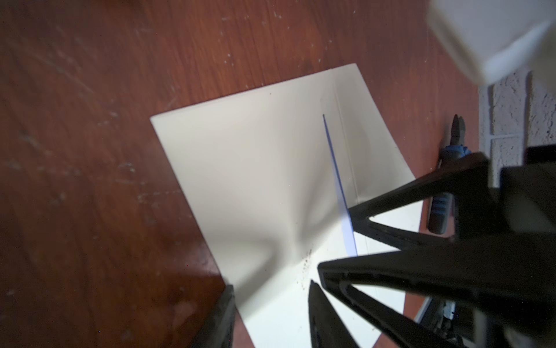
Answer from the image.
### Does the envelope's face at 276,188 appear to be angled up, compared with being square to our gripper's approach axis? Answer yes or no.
Yes

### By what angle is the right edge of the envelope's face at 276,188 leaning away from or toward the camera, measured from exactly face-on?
36° away

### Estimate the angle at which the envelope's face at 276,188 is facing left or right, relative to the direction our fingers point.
36° right

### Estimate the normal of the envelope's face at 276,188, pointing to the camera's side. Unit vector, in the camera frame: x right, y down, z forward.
[0.58, 0.02, -0.81]

